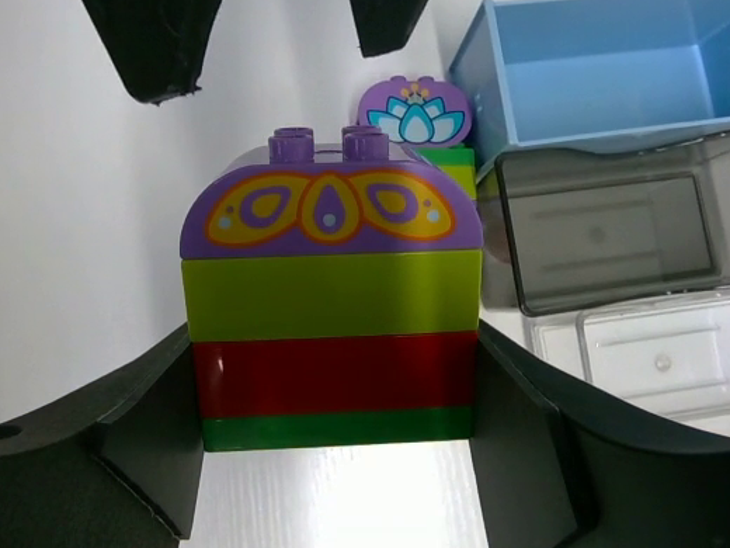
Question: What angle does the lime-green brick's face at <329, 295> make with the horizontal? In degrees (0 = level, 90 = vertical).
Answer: 25°

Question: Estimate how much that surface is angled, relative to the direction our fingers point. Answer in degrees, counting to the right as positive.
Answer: 4

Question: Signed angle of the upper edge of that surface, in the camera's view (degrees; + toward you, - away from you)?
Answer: 23

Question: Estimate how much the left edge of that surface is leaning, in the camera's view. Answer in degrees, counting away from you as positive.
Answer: -2

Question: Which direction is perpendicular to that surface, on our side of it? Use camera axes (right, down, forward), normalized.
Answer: [0.10, 0.35, -0.93]

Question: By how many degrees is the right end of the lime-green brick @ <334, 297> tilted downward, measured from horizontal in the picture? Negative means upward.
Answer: -4

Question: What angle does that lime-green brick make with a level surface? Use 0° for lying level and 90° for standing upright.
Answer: 2°

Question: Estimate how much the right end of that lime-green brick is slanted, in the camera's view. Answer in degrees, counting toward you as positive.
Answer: -2

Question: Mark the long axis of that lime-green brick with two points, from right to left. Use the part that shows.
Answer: <483, 287> and <184, 306>

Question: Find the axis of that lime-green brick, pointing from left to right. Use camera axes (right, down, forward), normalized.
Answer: [0.99, -0.06, 0.08]

